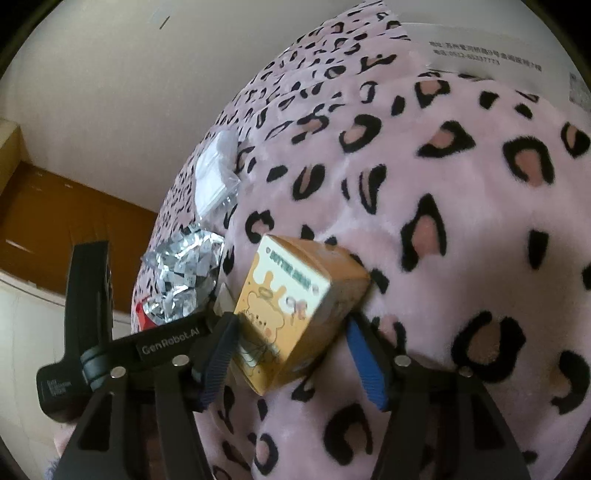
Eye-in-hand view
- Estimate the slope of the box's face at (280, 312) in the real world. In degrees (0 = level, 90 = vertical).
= 12°
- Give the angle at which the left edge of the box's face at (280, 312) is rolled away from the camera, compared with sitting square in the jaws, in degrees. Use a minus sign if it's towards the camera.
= 41
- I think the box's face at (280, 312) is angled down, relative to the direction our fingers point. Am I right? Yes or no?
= No
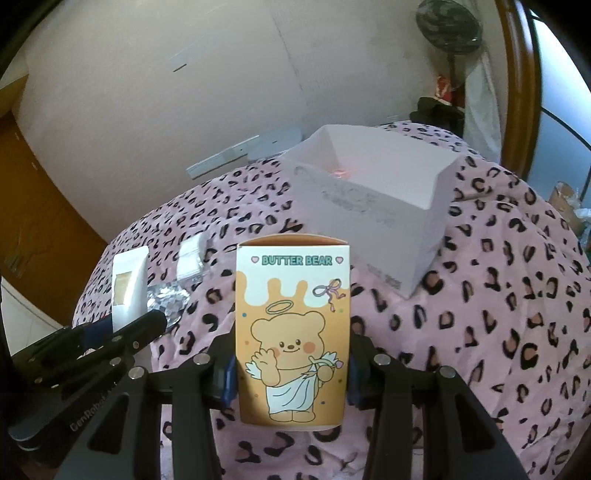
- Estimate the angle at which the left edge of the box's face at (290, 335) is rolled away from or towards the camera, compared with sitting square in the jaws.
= Away from the camera by 4°
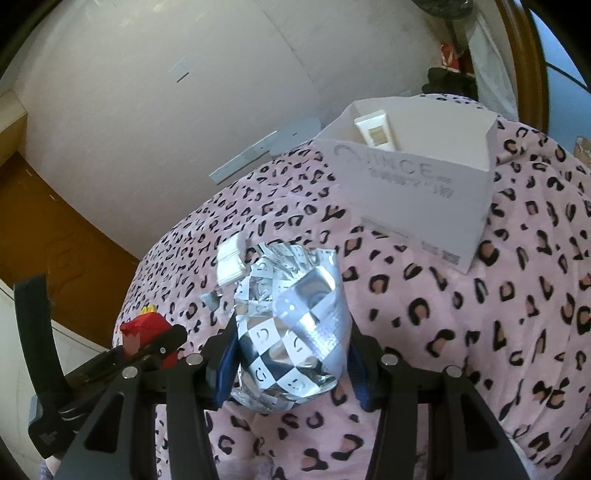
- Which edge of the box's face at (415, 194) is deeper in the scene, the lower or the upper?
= The lower edge
